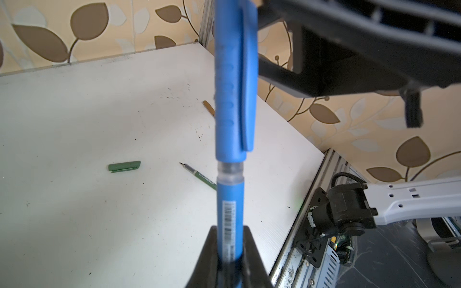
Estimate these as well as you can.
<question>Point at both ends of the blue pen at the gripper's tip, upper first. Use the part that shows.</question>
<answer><238, 0> and <227, 263></answer>
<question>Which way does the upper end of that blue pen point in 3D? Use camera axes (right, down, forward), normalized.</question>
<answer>x=0.04, y=-0.98, z=-0.19</answer>
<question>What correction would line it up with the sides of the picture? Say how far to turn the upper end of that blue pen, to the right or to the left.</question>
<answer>Turn it 2° left.</answer>
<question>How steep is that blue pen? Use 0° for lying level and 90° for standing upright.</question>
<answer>45°.</answer>
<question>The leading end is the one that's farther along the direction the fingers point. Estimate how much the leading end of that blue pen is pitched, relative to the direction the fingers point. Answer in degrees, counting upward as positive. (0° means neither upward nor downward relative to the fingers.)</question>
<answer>74</answer>
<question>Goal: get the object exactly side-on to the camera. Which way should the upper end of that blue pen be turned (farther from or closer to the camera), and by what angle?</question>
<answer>Turn it 13° farther from the camera.</answer>
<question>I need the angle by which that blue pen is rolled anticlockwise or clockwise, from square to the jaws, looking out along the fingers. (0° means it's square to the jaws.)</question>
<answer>3° clockwise.</answer>
